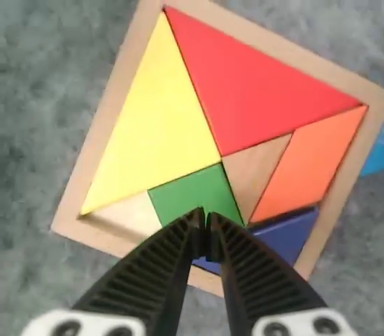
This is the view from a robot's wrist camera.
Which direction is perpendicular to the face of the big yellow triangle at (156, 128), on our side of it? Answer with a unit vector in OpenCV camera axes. [-0.07, 0.12, -0.99]
